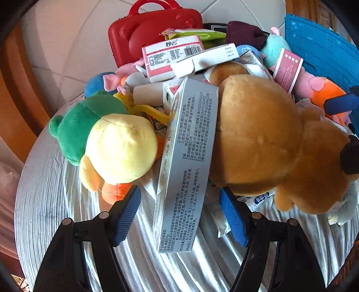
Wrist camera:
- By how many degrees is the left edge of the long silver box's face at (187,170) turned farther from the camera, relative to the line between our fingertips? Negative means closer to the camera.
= -12
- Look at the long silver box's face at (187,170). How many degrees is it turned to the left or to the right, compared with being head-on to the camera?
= Right by 16 deg
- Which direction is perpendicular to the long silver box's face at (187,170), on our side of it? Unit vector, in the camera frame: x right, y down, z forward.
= (0.22, -0.03, -0.97)
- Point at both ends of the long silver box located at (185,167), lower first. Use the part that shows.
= (170,255) and (198,78)
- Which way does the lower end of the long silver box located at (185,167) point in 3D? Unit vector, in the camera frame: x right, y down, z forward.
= (-0.15, 0.99, -0.07)
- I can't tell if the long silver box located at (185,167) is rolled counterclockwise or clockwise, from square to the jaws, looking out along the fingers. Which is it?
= CW
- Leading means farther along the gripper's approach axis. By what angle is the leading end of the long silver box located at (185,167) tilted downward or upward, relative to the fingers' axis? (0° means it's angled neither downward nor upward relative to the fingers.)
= Up by 73 deg
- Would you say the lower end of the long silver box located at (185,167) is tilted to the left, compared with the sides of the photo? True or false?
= True
